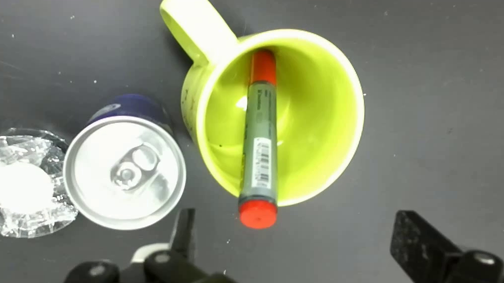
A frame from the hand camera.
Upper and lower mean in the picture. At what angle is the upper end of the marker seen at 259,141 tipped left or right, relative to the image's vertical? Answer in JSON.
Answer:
{"direction": "right", "degrees": 2}
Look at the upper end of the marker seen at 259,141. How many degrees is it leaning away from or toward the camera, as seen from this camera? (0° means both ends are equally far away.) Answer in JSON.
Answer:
{"direction": "away", "degrees": 47}
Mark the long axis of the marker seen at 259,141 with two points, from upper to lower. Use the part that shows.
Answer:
261,49 and 256,229
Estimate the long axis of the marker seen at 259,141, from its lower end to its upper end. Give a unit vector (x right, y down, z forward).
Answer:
[0.03, -0.72, 0.69]
